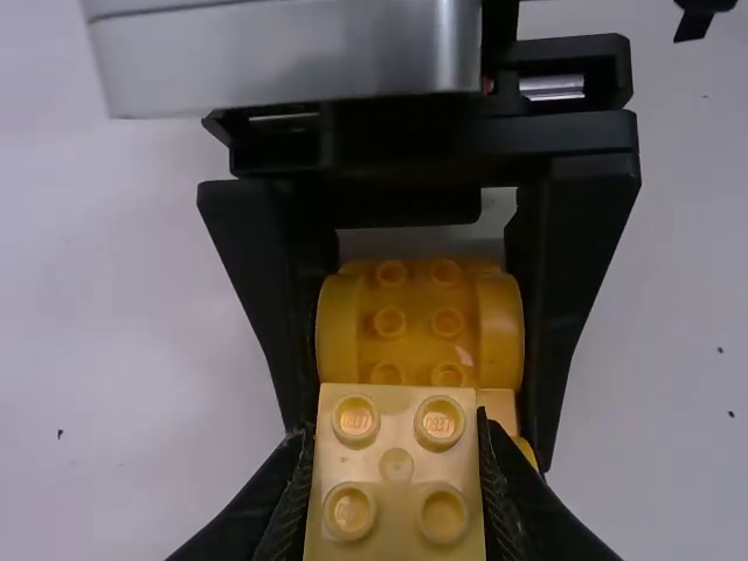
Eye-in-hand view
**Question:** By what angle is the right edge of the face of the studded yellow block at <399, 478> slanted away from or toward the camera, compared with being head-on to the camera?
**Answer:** 2° toward.

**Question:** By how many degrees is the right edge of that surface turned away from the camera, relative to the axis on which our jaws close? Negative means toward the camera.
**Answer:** -3

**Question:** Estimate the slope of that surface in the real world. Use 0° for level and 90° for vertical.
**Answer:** 2°.

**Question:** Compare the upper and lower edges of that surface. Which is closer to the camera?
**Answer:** Lower.

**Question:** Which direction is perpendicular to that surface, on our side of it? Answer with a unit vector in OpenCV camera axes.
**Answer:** (-0.08, -0.54, -0.84)

